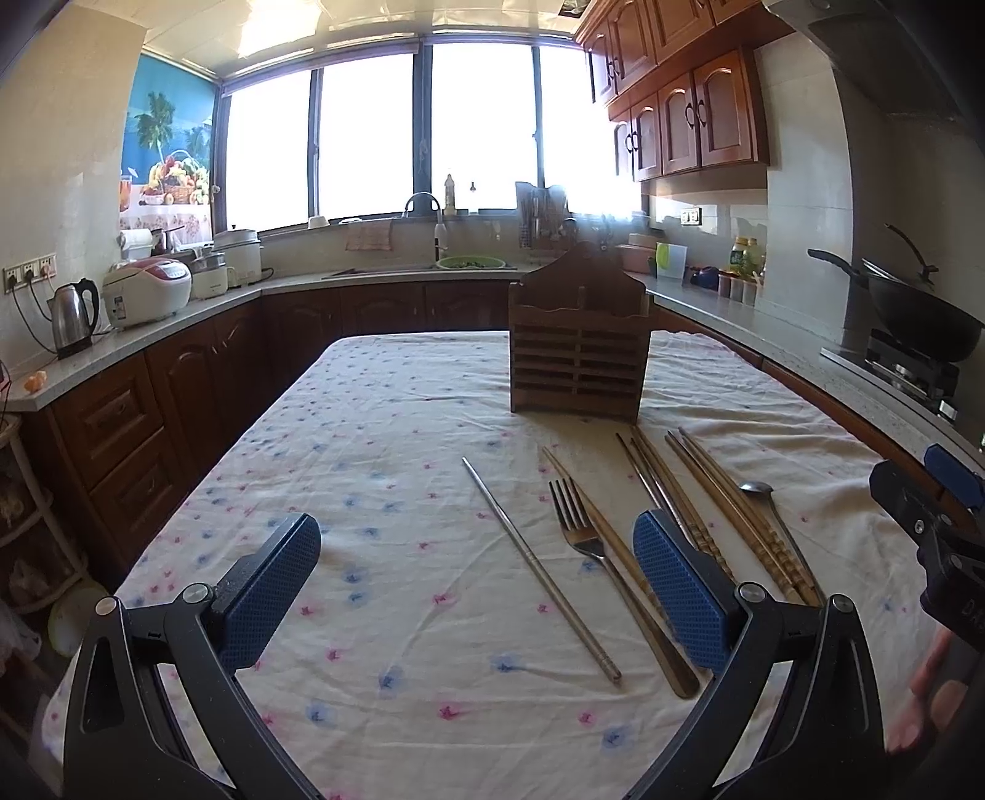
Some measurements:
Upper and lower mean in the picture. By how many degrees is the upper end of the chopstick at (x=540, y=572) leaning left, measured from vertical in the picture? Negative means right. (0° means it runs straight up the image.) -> 35
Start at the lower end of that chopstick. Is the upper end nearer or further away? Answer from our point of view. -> Further away
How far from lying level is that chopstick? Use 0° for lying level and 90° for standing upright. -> 0 degrees
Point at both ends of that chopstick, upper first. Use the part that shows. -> (x=462, y=457) and (x=619, y=682)
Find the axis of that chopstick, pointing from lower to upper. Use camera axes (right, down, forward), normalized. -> (-0.40, -0.39, 0.83)
